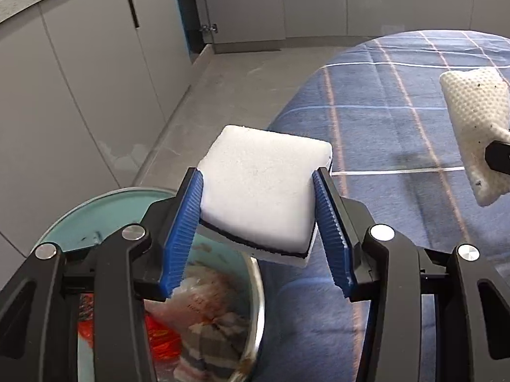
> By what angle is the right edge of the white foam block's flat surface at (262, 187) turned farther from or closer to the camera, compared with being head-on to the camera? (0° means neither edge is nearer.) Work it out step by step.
Normal (right, down, forward): (-0.06, -0.52, -0.85)
Result: 3° closer.
